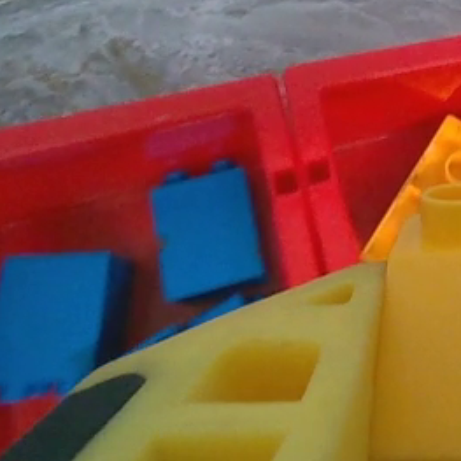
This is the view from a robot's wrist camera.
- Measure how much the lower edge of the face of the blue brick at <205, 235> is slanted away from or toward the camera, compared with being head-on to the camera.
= Toward by 7°
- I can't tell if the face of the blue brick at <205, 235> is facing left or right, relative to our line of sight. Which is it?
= Left
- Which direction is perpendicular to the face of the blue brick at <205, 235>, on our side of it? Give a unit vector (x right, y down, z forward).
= (-0.20, -0.12, -0.97)
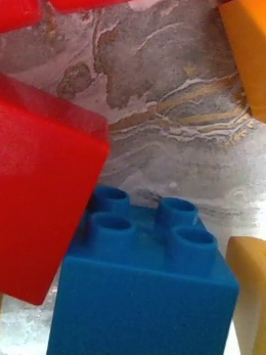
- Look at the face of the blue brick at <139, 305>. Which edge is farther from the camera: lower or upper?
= Lower
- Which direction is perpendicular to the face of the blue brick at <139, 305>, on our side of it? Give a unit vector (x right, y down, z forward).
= (0.05, 0.28, -0.96)
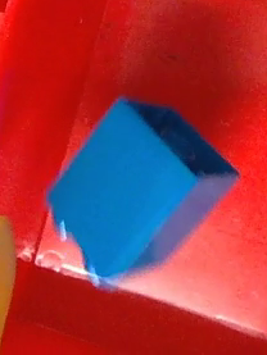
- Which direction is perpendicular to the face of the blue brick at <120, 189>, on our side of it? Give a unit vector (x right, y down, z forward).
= (-0.52, -0.06, -0.85)
